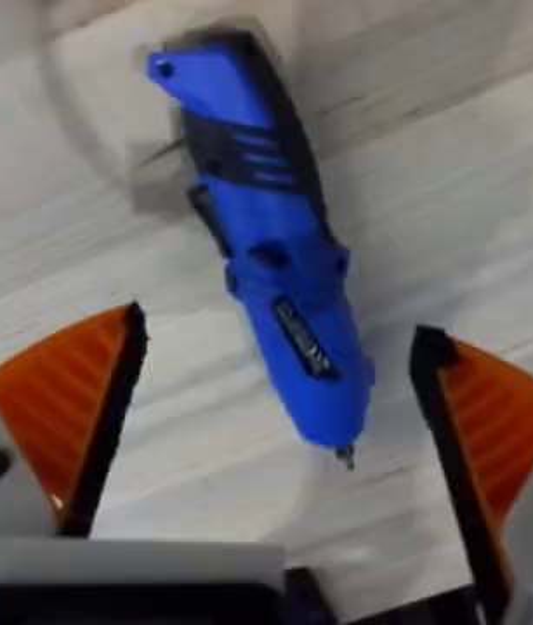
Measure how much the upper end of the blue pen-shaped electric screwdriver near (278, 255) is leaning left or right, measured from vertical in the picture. 17 degrees left
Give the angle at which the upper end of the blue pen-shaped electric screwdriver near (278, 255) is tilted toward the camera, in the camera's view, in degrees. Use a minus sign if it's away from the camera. 21
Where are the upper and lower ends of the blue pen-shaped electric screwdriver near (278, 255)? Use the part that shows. (209, 34) and (344, 466)
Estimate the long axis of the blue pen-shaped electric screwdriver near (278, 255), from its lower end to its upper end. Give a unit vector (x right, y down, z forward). (-0.29, -0.87, -0.39)
